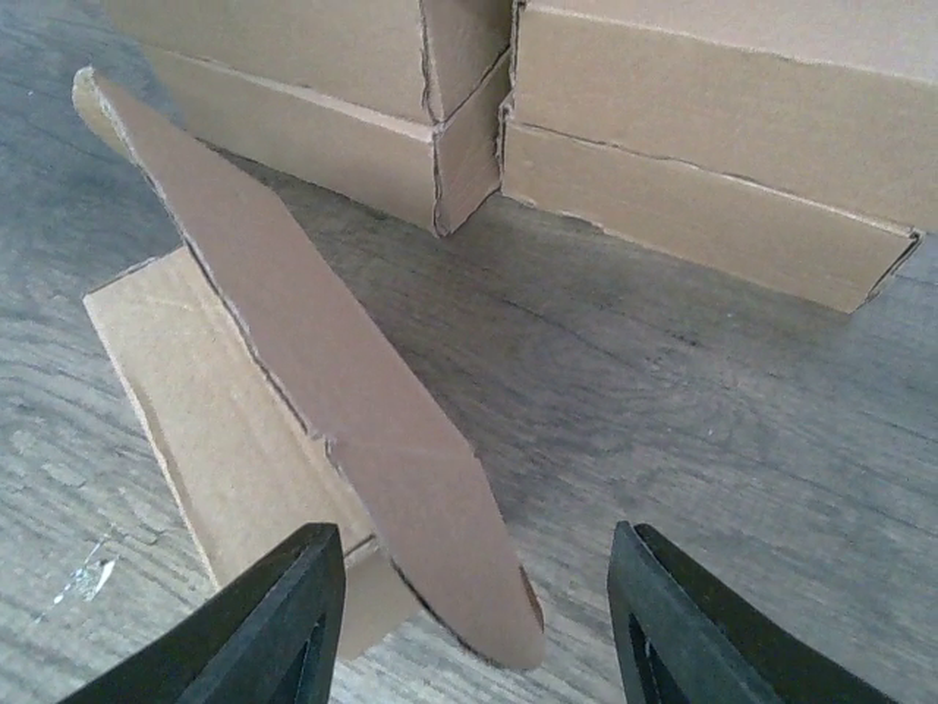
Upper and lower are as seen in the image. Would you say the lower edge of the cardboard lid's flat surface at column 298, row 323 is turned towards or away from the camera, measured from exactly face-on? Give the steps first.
Normal (right, down, forward): (0.72, -0.68, -0.16)
Result: Towards the camera.
